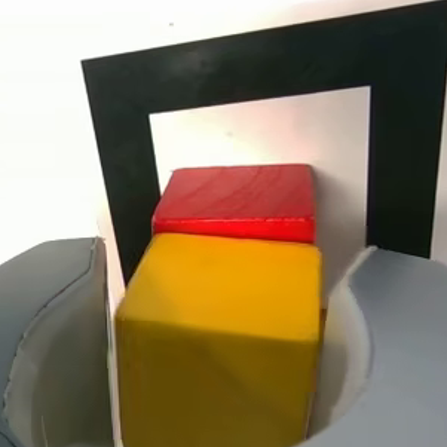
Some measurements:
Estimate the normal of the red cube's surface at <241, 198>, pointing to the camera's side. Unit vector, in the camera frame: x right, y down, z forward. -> [-0.05, -0.90, -0.44]
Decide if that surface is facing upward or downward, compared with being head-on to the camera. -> Up.
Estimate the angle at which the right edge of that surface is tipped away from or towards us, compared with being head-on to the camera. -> Towards by 6 deg.
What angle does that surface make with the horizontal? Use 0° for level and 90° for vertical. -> 88 deg.
